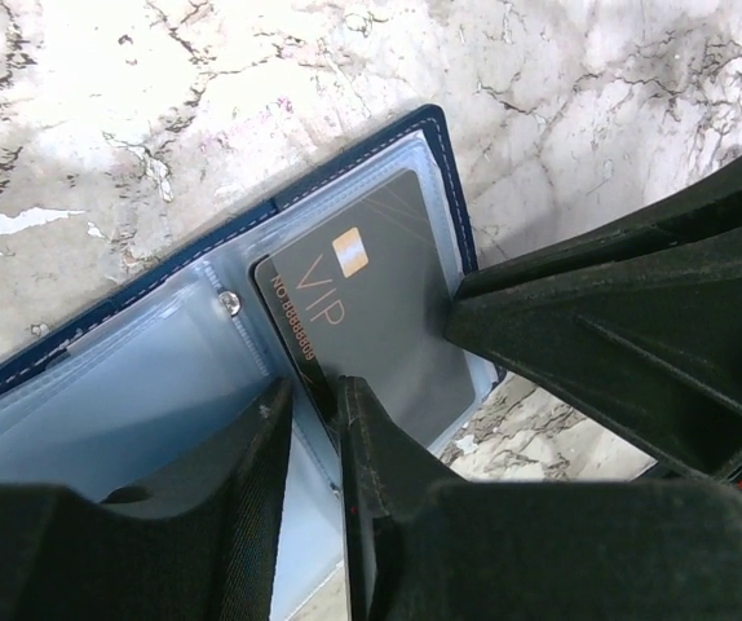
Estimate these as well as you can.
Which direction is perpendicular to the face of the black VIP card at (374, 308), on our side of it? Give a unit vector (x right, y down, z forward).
(0.62, 0.15, -0.77)
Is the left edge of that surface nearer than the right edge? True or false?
true
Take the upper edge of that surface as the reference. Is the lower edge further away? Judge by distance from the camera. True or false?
true
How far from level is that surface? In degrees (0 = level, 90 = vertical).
2°
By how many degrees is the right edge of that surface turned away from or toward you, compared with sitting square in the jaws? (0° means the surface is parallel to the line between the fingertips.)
away by 34°
